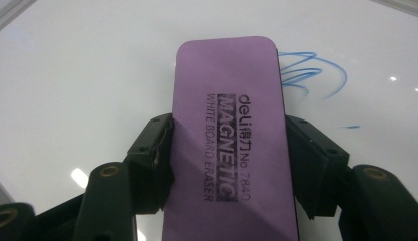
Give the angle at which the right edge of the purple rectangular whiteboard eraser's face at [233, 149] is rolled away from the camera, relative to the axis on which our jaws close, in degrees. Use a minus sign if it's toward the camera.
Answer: -7
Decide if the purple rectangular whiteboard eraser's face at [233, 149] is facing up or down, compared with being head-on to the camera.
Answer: up
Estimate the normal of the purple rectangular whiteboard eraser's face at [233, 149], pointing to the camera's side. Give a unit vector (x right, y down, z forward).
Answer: x=-0.10, y=-0.27, z=-0.96
